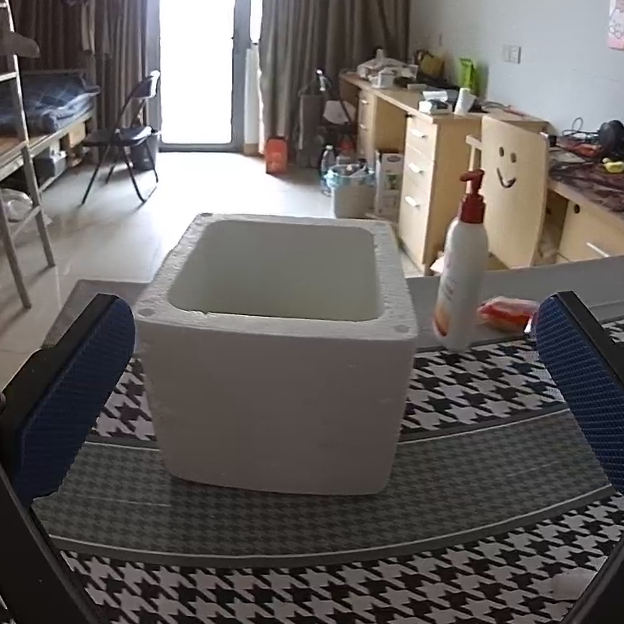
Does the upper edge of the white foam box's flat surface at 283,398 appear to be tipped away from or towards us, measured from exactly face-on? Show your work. Normal (right, down, forward): (-0.04, 0.55, -0.83)
Result: towards us
